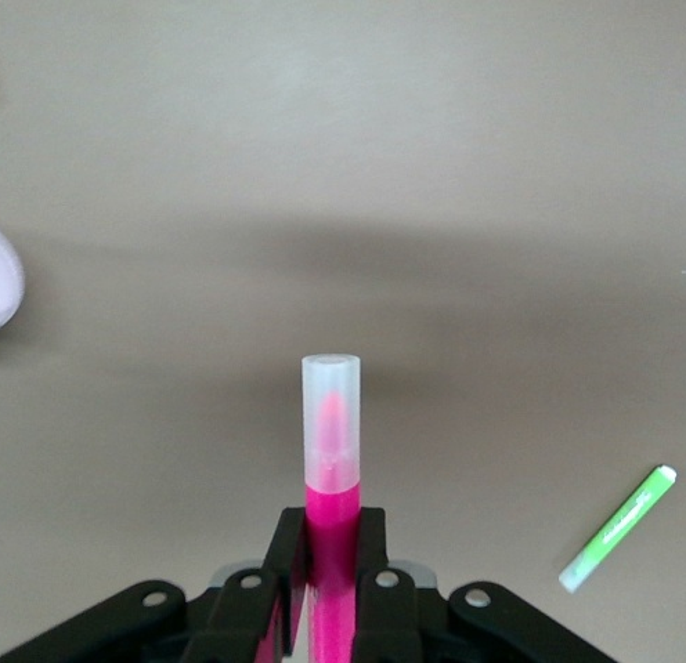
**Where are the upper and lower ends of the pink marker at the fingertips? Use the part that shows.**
(336, 355) and (330, 662)

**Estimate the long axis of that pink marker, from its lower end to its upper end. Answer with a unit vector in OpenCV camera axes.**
x=0.02, y=-1.00, z=-0.07

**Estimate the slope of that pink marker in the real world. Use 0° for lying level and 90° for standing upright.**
14 deg

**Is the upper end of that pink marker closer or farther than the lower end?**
Closer

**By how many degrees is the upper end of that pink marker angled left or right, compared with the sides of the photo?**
1 deg right

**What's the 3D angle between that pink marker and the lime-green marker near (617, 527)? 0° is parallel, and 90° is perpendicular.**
33 deg

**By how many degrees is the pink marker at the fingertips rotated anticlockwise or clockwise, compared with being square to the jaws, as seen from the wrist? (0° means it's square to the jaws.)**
3 deg clockwise

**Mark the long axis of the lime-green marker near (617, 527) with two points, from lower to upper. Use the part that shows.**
(563, 586) and (672, 468)

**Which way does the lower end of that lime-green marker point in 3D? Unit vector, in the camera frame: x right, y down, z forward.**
x=-0.51, y=0.81, z=0.29

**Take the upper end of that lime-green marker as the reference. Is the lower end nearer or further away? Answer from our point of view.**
Further away

